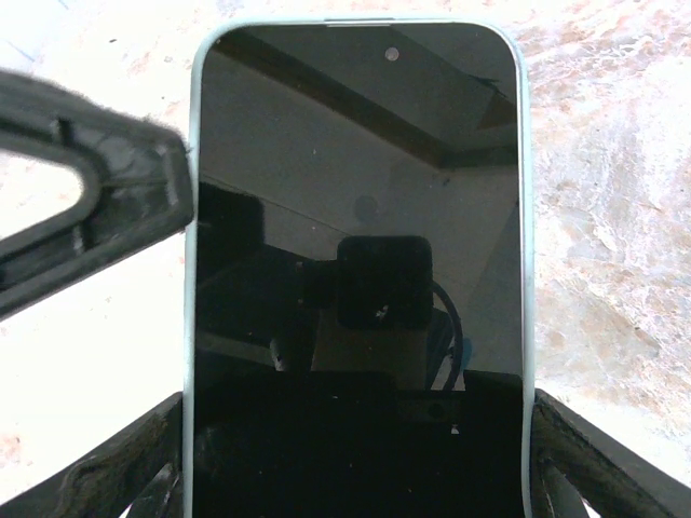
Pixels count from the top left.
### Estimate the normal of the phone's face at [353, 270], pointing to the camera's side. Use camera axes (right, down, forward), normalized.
[-0.03, -0.06, -1.00]

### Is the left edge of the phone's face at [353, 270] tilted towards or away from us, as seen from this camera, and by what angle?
0 deg.

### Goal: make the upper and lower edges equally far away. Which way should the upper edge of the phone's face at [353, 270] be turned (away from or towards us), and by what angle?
Turn it towards us by 2 deg.

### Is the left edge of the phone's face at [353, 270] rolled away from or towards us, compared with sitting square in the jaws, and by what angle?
0 deg.

